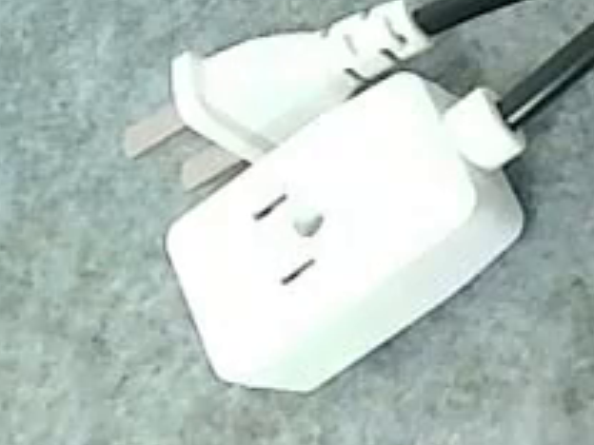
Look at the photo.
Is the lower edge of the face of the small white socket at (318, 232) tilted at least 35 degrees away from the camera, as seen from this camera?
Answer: no
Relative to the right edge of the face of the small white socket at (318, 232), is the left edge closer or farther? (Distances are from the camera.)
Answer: farther
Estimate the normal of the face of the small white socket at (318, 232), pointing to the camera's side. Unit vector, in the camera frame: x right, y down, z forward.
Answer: (-0.58, -0.20, -0.79)
